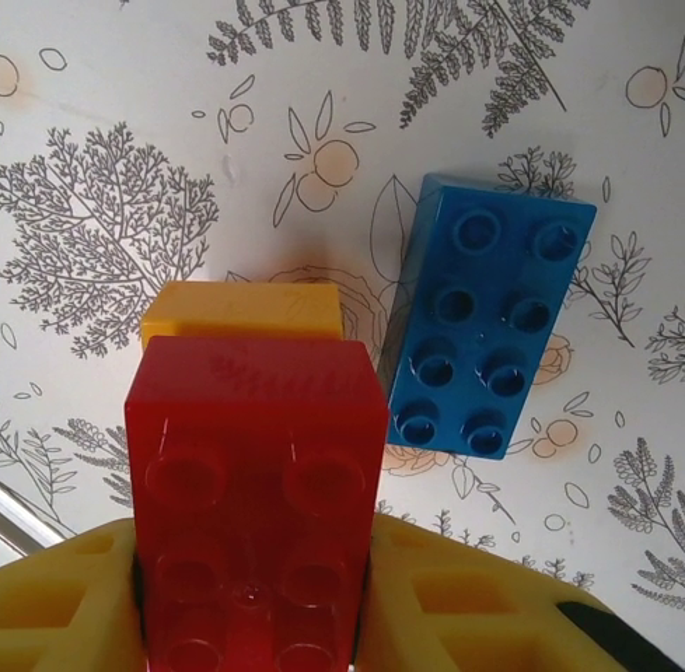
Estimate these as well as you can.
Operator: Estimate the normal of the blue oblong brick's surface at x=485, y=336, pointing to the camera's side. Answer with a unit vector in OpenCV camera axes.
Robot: [0.03, 0.40, -0.91]
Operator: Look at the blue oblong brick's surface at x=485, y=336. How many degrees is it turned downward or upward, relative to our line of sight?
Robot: Down by 25 degrees.
